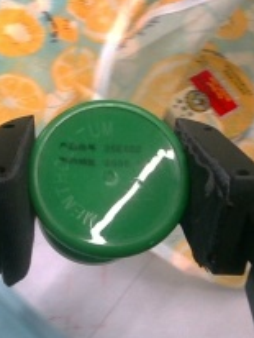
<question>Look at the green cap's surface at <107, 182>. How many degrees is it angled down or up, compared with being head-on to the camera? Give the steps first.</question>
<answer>Normal (right, down, forward): [0.17, -0.29, -0.94]
Result: 15 degrees up</answer>
